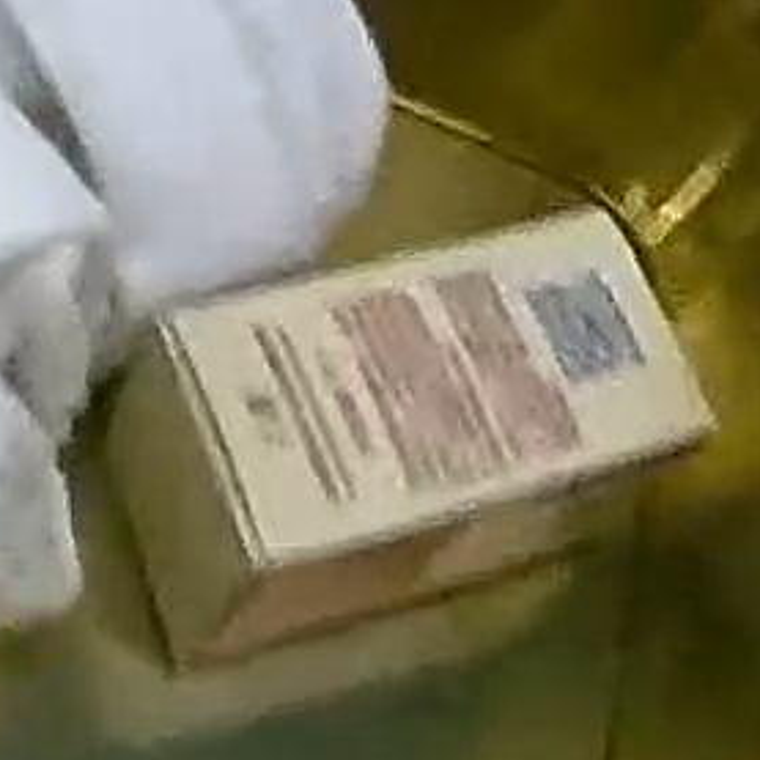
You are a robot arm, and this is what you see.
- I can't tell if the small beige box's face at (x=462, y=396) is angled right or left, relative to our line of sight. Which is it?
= Right.
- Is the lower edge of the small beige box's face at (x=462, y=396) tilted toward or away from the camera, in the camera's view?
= Toward the camera.
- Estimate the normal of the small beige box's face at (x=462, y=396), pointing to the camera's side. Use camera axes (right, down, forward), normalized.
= x=0.37, y=-0.46, z=-0.81
